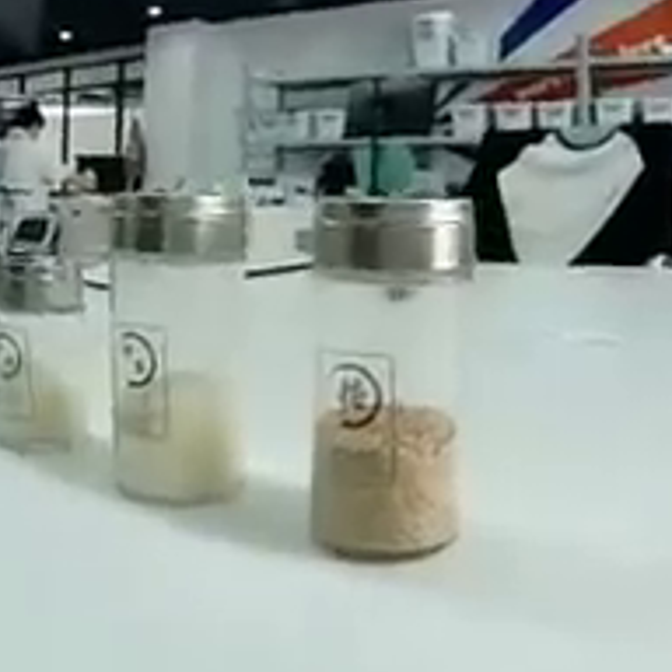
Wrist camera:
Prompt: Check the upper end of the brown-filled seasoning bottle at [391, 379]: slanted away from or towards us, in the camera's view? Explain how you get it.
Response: Ends: upper [392, 197]; lower [386, 559]
Axis, lower to upper (right, down, forward): (0.00, -0.98, -0.21)
Result: towards us

